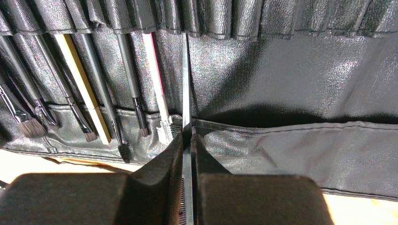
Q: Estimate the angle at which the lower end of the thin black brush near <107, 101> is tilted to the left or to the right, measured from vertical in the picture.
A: 19 degrees right
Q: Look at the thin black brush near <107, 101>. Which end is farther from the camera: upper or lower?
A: lower
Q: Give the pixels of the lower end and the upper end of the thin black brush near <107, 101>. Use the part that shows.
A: <128, 162> and <84, 33>
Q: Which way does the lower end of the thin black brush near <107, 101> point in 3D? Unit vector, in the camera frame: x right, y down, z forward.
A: x=0.02, y=0.81, z=0.59
